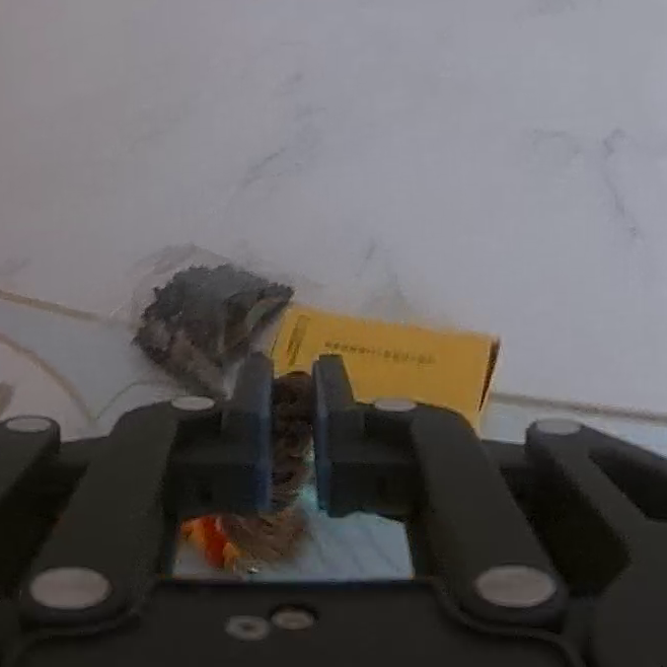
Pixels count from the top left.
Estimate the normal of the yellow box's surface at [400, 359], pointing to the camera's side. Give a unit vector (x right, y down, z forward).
x=-0.12, y=-0.51, z=-0.85
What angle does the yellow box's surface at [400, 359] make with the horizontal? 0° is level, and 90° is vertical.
2°
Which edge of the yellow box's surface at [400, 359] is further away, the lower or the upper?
Upper
